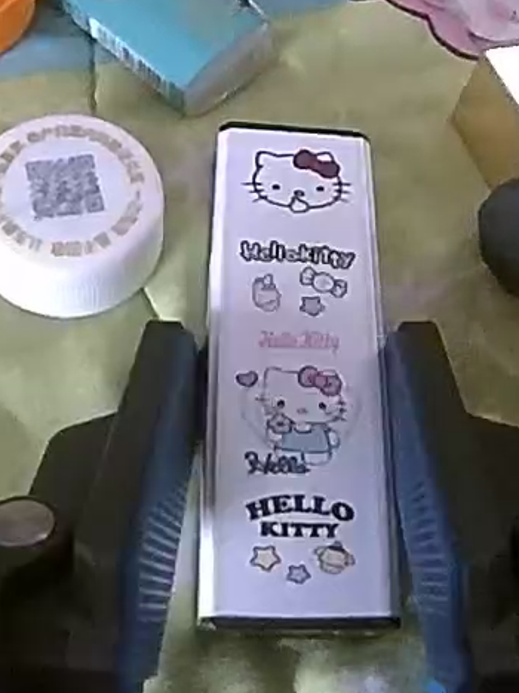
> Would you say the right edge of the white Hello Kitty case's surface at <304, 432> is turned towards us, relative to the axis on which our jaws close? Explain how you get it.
Normal (right, down, forward): (0.13, -0.39, -0.91)
Line between the fingertips: (1.00, 0.01, -0.02)
Result: No.
